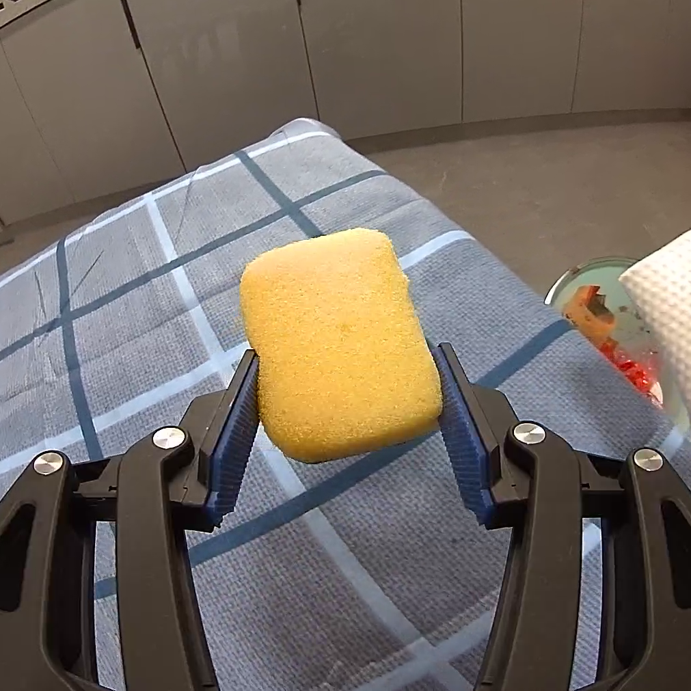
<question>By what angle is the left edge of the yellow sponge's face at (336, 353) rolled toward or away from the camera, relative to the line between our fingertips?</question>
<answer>Away by 4°</answer>
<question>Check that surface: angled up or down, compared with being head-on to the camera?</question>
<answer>Up</answer>
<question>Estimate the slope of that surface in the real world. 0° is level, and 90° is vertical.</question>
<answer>10°</answer>
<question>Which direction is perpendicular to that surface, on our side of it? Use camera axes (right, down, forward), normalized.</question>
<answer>[-0.05, -0.38, -0.92]</answer>
